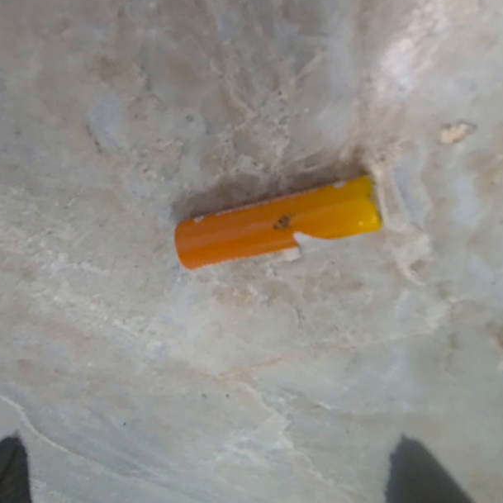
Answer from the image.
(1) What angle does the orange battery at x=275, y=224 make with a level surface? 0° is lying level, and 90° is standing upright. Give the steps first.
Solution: Ends: right x=376, y=199; left x=176, y=249
Axis, left to right (right, down, forward): x=0.91, y=-0.20, z=-0.37
Up: x=-0.06, y=0.79, z=-0.61
Result: 0°.
